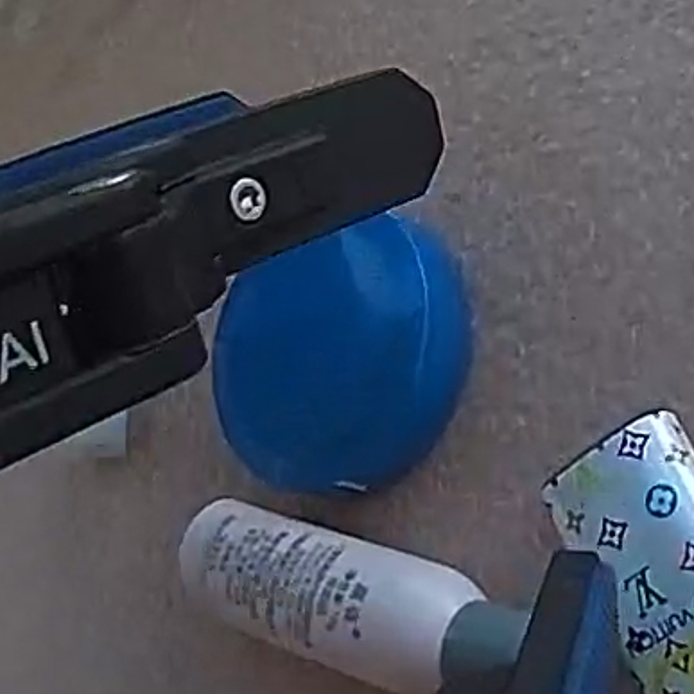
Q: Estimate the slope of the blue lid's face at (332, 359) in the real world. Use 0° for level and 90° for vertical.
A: 5 degrees.
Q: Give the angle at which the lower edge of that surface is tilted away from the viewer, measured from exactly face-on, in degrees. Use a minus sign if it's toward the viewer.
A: -12
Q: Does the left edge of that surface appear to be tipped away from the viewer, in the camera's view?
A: Yes.
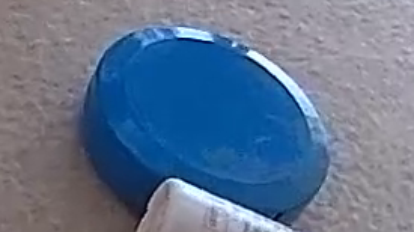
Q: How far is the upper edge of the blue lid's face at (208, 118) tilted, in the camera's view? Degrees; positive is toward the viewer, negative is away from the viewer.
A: -44
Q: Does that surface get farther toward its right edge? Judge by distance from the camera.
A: Yes.
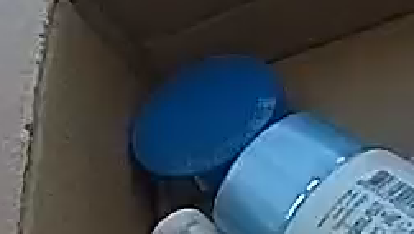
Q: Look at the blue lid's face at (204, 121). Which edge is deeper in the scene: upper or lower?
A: The upper edge.
